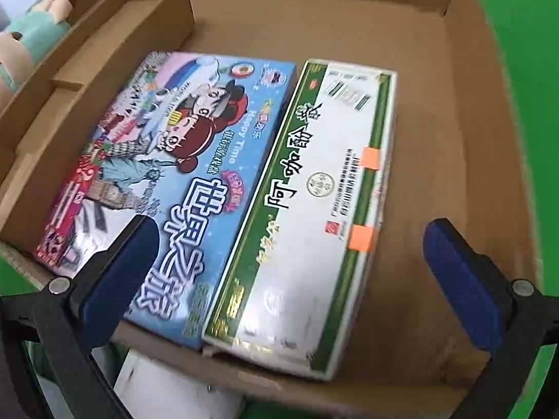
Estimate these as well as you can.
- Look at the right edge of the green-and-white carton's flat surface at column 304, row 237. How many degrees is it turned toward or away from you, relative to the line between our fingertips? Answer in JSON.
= {"direction": "toward", "degrees": 6}
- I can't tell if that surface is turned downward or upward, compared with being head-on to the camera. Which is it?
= up
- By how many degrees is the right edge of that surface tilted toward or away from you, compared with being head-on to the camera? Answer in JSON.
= {"direction": "toward", "degrees": 4}
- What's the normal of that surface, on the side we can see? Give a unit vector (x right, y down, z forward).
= [-0.13, -0.35, -0.93]
